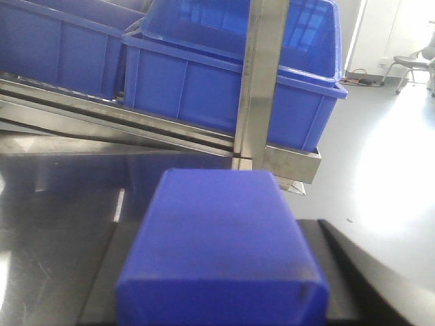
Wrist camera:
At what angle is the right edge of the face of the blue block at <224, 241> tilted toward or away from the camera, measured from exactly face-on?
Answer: toward by 1 degree
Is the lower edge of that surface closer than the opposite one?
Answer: yes
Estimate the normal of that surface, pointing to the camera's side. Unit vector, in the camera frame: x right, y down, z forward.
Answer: (-0.02, -0.91, -0.41)
